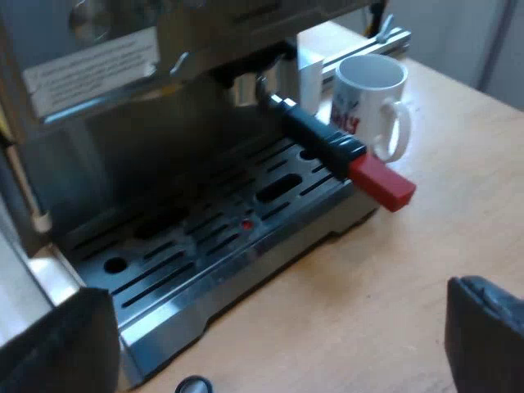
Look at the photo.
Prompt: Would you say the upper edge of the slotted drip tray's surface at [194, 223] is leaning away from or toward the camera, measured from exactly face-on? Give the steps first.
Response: Normal (right, down, forward): [0.01, -0.73, -0.68]
Result: away from the camera

